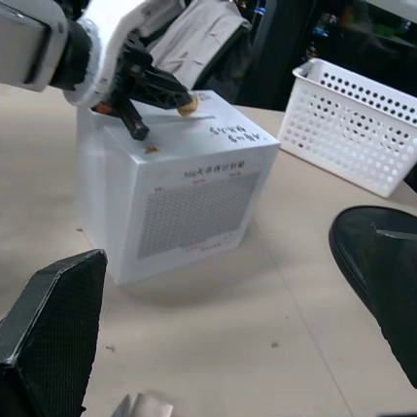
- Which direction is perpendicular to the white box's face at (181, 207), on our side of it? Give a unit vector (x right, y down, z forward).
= x=0.58, y=0.60, z=-0.55
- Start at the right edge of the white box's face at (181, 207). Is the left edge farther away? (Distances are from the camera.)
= No.
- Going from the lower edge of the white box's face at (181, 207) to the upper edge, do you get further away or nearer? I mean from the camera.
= Nearer.
